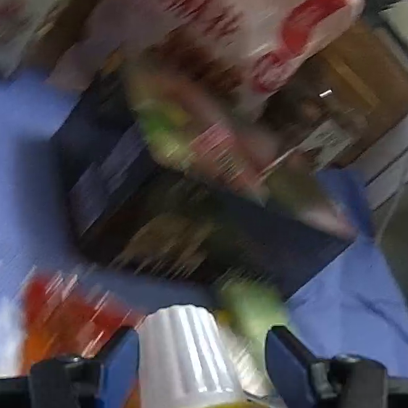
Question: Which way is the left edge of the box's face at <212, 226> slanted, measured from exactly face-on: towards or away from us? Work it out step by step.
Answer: Normal (right, down, forward): (0.34, 0.69, -0.64)
Result: Towards

